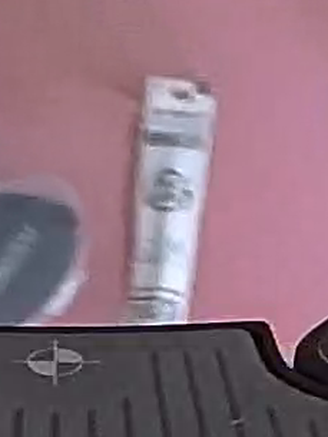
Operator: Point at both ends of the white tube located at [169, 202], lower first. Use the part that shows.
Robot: [154, 325] and [183, 78]
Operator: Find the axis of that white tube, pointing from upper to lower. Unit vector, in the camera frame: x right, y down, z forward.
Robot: [-0.10, 0.93, -0.35]
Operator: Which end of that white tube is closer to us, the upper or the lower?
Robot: Lower.
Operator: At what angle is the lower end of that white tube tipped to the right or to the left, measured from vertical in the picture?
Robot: Left by 7 deg.
